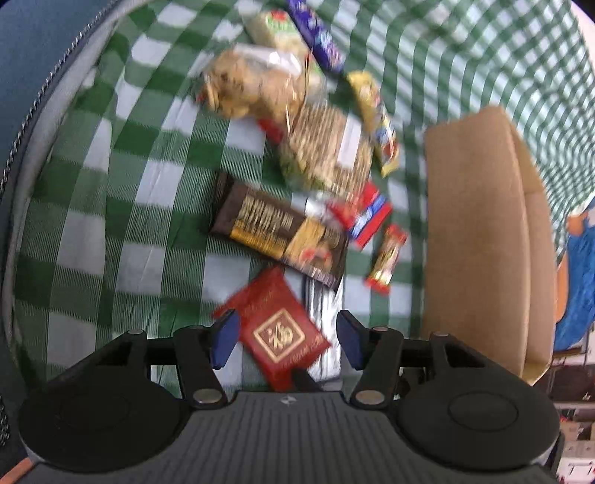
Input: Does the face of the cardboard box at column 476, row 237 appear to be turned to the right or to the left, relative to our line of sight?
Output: left
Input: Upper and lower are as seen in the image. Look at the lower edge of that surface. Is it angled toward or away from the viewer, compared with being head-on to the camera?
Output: toward
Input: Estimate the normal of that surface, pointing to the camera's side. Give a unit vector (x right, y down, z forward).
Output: (-0.85, -0.24, -0.47)
